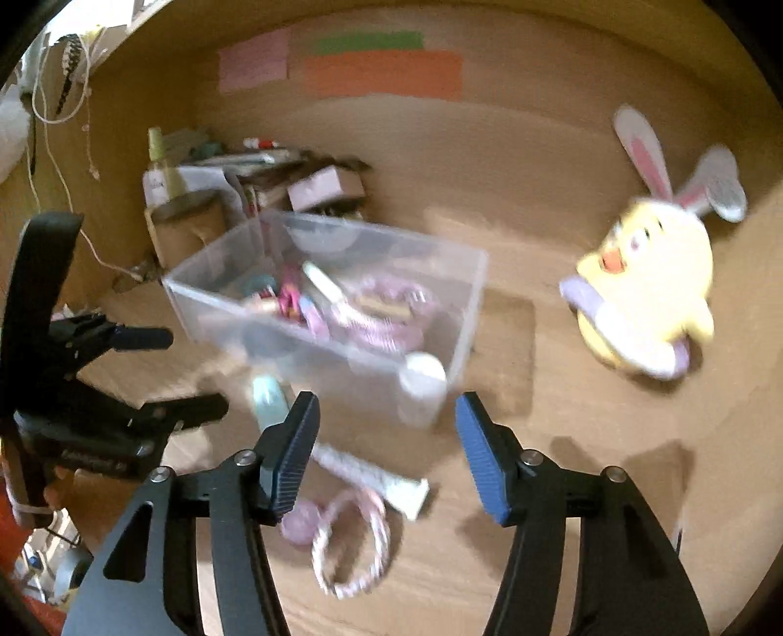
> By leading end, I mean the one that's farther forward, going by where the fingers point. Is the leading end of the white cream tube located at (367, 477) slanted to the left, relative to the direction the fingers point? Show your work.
Ends: left (312, 448); right (425, 501)
Axis, right to left (right, down, forward): x=-0.91, y=-0.34, z=0.25
Fingers: x=-0.02, y=-0.23, z=0.97
Result: Yes.
